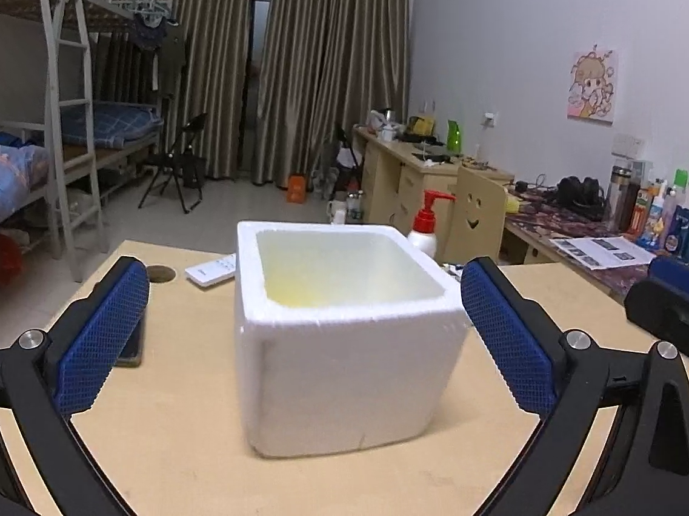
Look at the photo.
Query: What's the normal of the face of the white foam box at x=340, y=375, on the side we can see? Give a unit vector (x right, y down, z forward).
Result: x=0.29, y=0.44, z=-0.85
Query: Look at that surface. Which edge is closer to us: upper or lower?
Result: Upper
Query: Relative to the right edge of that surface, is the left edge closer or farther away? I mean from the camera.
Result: Closer
